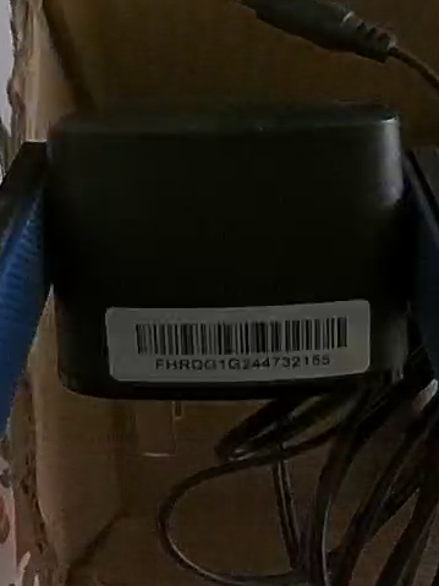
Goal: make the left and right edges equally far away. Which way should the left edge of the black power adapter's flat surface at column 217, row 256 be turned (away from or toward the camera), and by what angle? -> turn it toward the camera by 3 deg
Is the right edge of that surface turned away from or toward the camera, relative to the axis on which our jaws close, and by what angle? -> toward by 3 deg
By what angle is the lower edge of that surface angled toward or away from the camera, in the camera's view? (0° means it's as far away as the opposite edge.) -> away by 10 deg
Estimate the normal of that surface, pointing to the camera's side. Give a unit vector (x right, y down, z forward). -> x=-0.05, y=0.22, z=-0.97
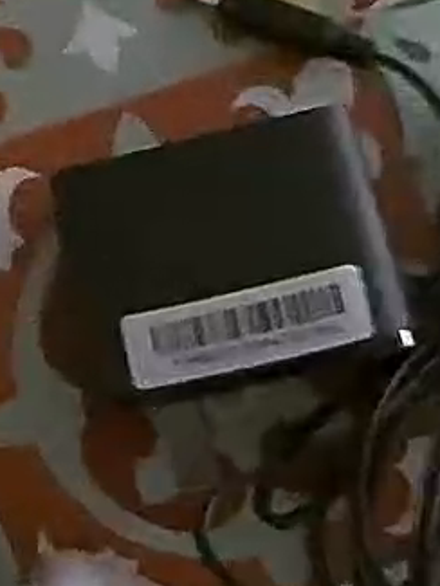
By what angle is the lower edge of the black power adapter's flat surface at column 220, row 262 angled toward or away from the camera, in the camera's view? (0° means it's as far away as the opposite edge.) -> toward by 6 deg
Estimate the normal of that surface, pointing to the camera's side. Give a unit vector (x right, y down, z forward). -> x=-0.07, y=-0.08, z=-0.99
